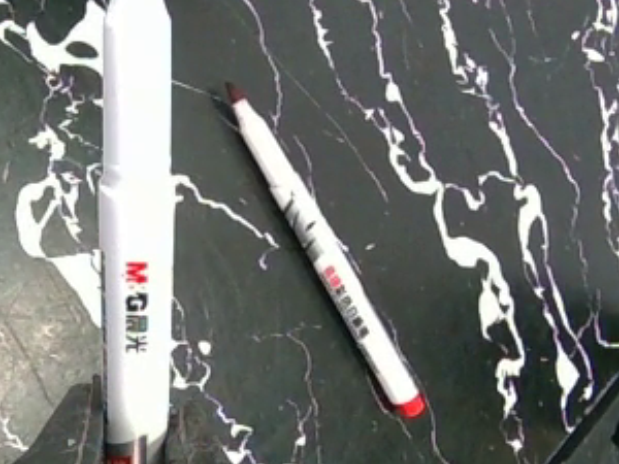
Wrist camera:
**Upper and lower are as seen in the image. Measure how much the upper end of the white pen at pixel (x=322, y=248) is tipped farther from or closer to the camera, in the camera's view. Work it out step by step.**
Ends: upper (x=228, y=85); lower (x=417, y=415)
Axis, lower to upper (right, down, forward): [-0.47, -0.82, -0.33]
Result: closer to the camera by 22°

